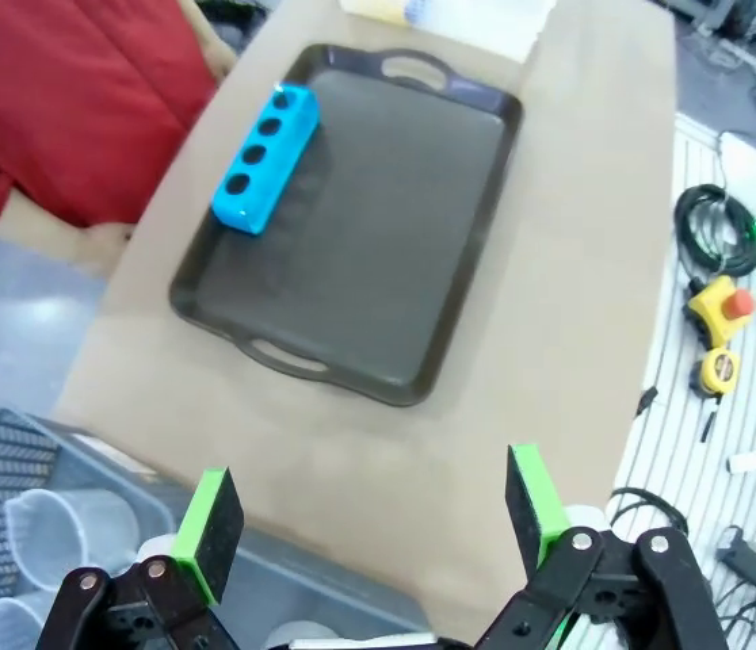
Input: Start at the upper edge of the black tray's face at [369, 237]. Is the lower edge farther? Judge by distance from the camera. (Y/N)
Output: N
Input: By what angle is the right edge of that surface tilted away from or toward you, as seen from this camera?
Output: toward me by 2°
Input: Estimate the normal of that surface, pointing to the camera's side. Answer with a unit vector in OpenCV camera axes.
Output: [-0.02, -0.24, -0.97]
